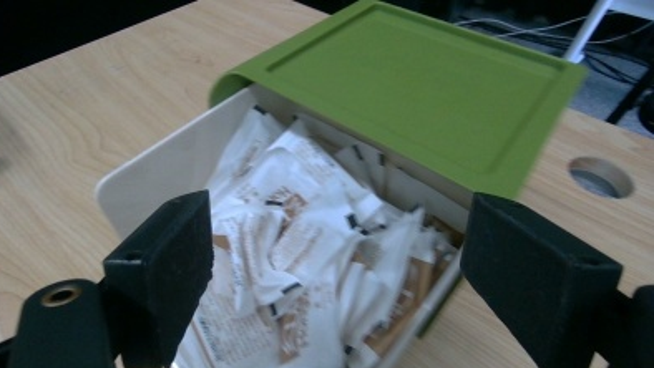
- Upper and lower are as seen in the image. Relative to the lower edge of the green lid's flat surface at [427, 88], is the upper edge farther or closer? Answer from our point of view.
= farther
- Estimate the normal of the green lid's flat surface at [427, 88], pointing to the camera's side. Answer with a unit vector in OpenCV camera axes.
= [0.07, -0.67, -0.74]
